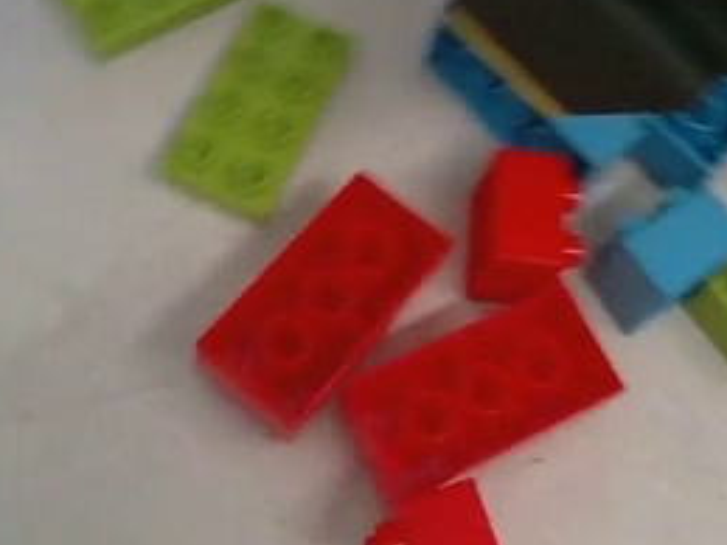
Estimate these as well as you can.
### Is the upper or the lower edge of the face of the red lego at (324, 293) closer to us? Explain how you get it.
Normal (right, down, forward): (0.20, -0.31, -0.93)
Result: lower

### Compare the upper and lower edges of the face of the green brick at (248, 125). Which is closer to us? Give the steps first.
Normal (right, down, forward): (0.13, -0.35, -0.93)
Result: lower

